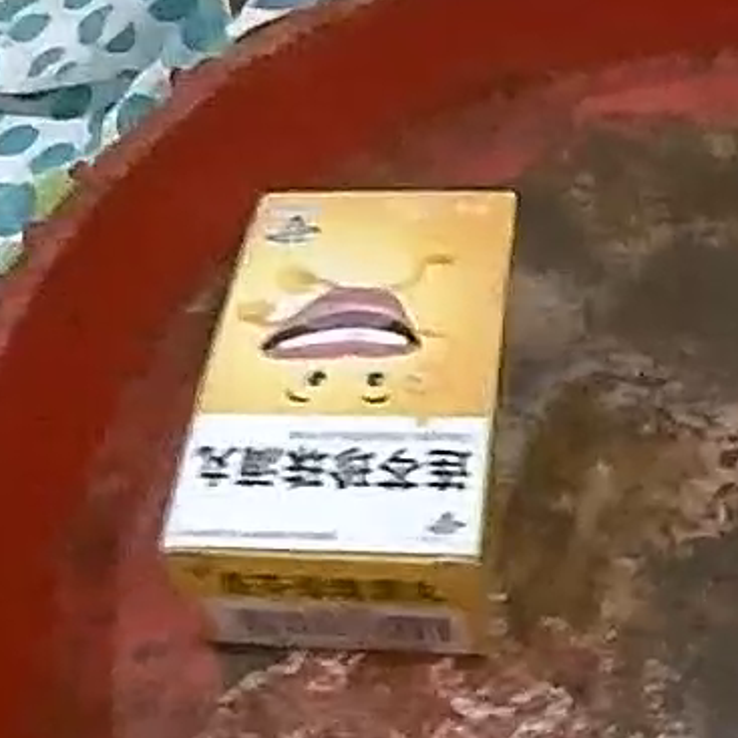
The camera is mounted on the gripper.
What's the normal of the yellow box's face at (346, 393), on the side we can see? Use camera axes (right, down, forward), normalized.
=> x=-0.14, y=-0.67, z=-0.73
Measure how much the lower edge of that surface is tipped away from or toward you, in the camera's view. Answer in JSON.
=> {"direction": "toward", "degrees": 42}
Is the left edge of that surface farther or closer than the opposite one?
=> Farther
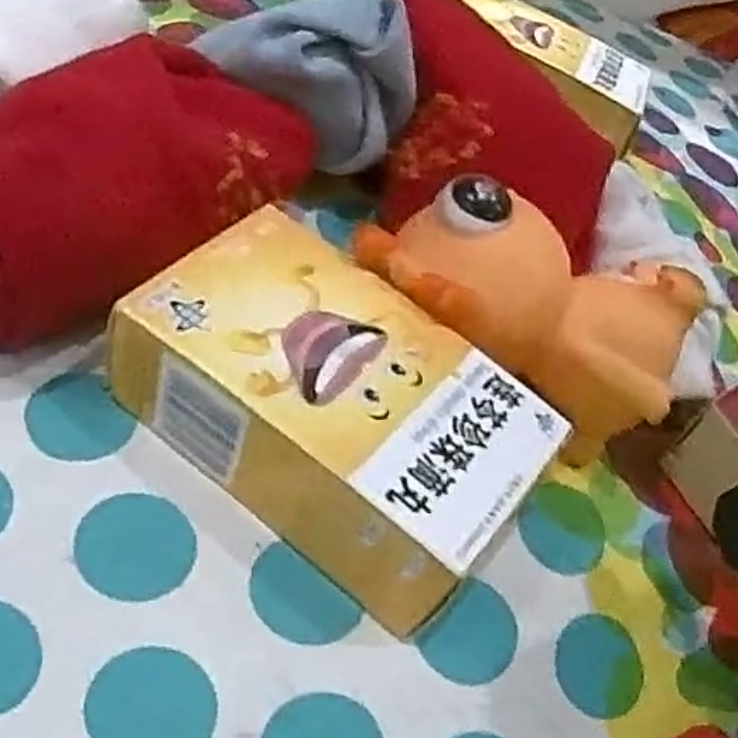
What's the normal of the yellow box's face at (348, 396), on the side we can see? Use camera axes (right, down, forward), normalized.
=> x=0.29, y=-0.63, z=-0.72
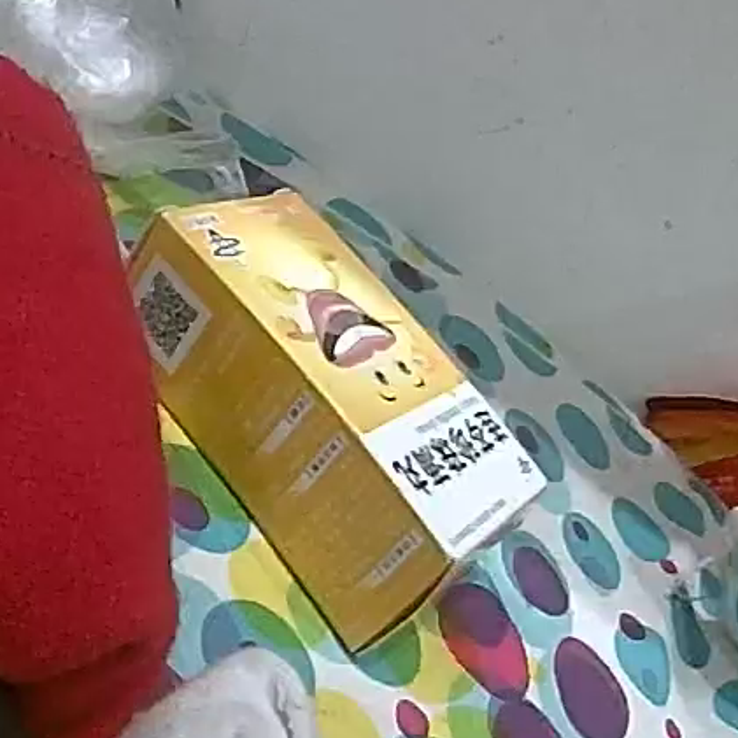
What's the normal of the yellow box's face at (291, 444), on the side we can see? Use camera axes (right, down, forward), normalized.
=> x=-0.45, y=0.17, z=-0.88
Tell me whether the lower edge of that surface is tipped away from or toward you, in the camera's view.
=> Away
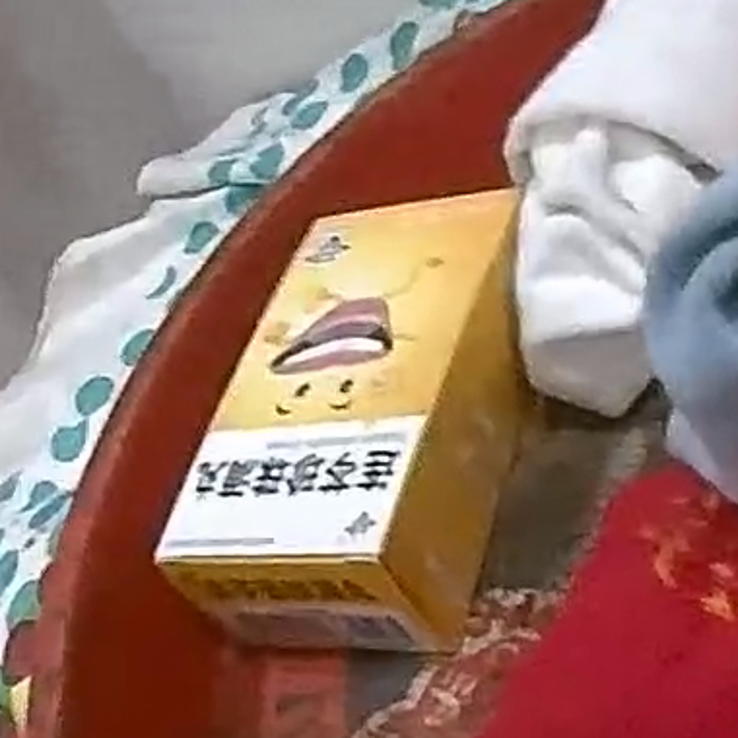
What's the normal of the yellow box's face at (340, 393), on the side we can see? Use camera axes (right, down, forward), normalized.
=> x=-0.45, y=-0.66, z=-0.60
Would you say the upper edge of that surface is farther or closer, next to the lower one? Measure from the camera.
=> Farther
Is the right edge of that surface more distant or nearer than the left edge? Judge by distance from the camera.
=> Nearer
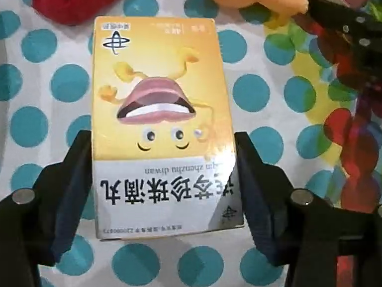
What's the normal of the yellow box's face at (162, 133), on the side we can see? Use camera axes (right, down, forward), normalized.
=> x=0.22, y=-0.08, z=-0.97
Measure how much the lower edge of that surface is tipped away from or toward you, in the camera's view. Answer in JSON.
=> {"direction": "toward", "degrees": 6}
